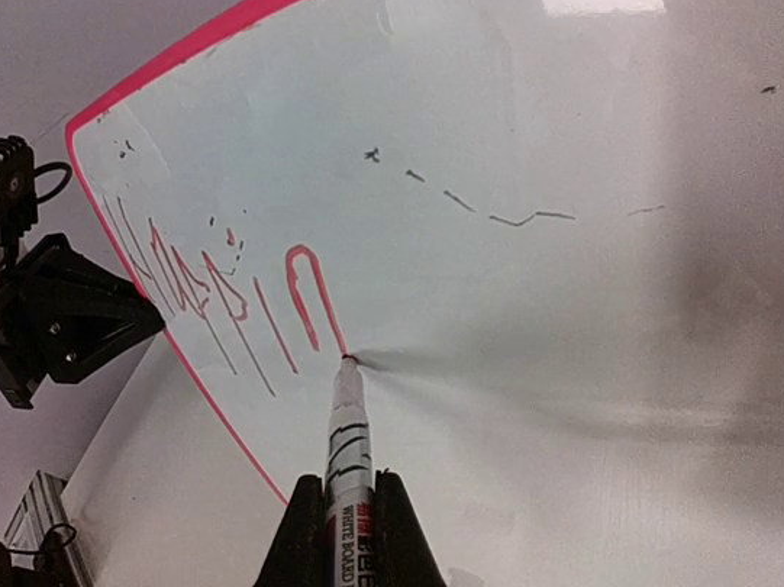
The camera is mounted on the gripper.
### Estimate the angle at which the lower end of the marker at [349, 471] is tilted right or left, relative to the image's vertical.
0 deg

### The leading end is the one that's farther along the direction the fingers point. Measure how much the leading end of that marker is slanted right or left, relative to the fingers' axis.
0 deg

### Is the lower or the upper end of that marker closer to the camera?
the lower end

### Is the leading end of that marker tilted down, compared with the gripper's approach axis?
yes

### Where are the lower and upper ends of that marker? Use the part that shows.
[349, 586] and [349, 355]

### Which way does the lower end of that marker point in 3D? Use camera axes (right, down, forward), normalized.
[0.08, 0.27, -0.96]

